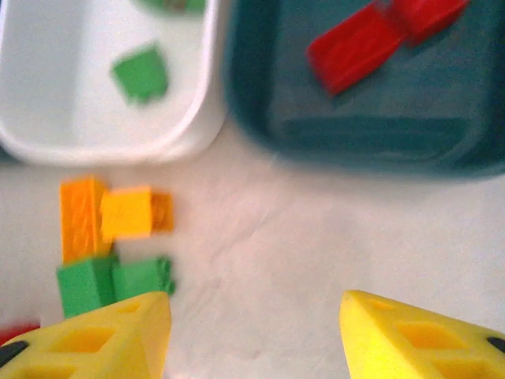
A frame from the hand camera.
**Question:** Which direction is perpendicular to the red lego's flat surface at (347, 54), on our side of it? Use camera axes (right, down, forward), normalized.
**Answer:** (-0.15, 0.03, -0.99)

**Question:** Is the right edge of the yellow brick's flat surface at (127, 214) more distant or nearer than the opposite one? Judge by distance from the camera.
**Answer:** nearer

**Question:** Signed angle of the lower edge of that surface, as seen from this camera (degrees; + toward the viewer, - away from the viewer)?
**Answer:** 3

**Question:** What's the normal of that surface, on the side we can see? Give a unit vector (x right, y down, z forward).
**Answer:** (-0.24, -0.12, -0.96)

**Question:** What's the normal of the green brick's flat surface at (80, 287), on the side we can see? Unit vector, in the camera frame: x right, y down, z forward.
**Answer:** (-0.21, -0.12, -0.97)

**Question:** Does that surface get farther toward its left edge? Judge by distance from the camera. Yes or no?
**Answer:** yes

